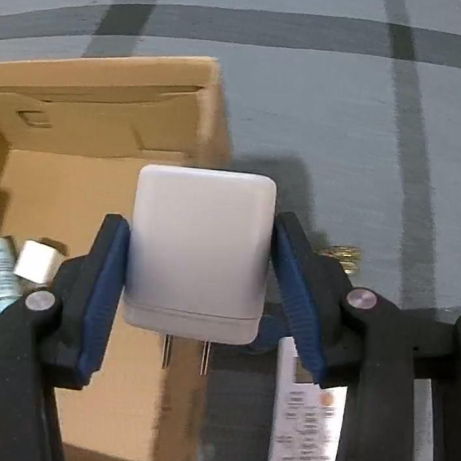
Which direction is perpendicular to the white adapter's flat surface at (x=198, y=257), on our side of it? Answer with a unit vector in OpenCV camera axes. (-0.05, -0.01, -1.00)
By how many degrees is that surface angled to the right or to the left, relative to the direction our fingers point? 9 degrees left
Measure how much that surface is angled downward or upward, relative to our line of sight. 3 degrees down
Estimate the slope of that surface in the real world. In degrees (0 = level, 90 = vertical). 18 degrees
